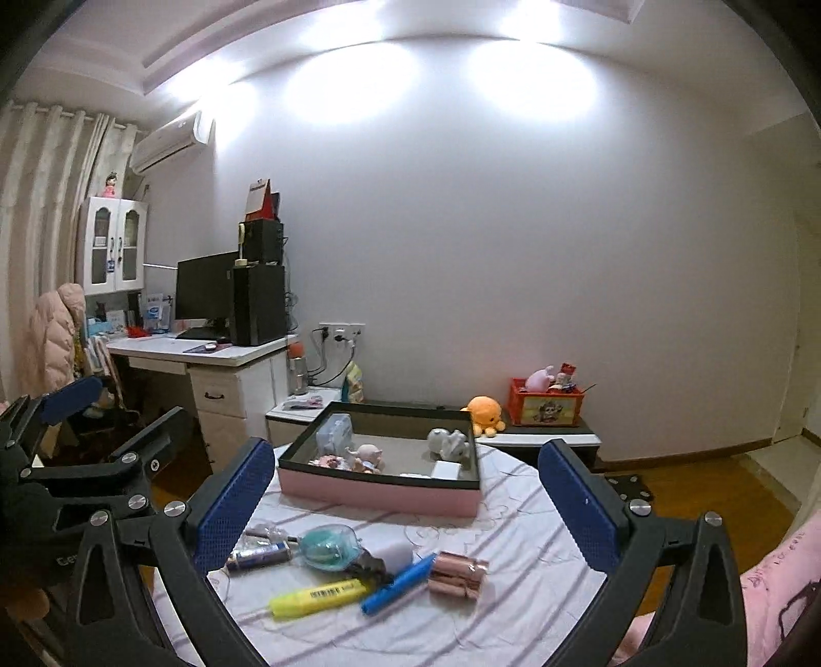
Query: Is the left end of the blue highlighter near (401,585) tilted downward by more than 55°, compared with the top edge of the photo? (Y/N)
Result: N
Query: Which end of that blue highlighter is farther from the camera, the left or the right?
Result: right
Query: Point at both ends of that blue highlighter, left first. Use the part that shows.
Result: (363,612) and (438,556)
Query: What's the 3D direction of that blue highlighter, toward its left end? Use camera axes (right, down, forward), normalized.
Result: x=-0.69, y=0.13, z=-0.71
